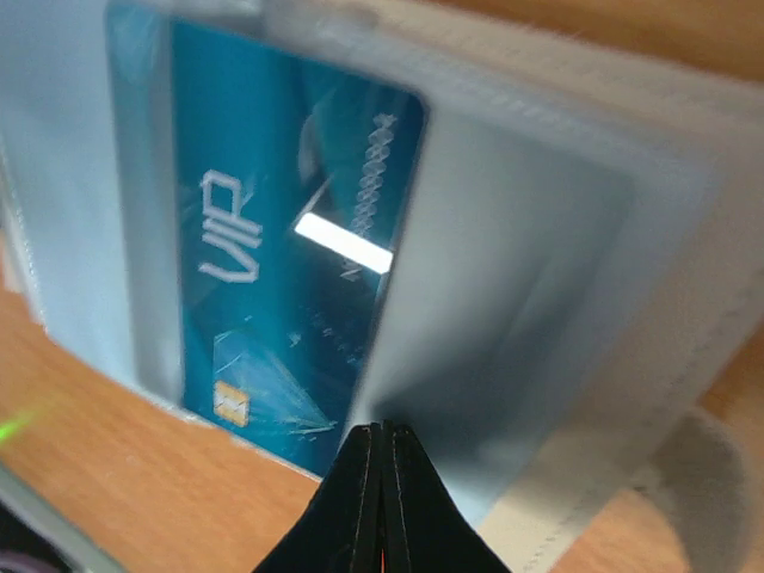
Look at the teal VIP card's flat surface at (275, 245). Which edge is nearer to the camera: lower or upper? upper
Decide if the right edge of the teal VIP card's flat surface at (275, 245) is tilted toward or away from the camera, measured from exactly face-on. toward
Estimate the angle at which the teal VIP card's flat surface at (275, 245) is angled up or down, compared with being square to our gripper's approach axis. down by 3°
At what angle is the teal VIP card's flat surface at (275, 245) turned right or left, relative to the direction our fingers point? left by 21°
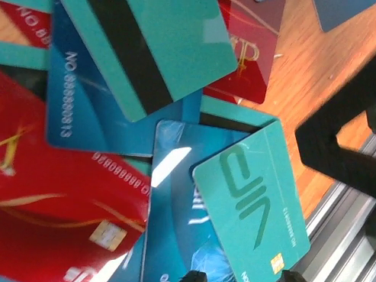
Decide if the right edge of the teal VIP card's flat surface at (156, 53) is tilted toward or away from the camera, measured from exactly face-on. away
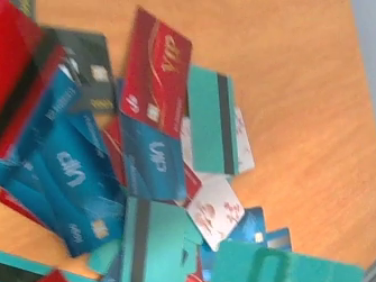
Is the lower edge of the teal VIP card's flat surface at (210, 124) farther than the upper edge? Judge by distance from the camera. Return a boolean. false
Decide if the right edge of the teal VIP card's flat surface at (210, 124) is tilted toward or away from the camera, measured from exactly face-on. away
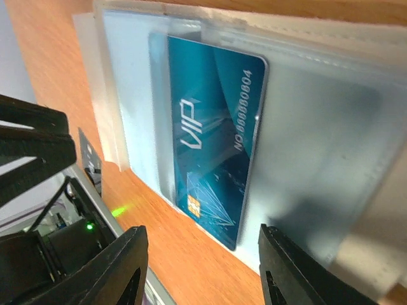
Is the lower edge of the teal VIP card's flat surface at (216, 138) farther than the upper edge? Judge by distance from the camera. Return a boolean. true
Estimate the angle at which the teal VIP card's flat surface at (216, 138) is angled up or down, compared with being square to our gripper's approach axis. down by 6°
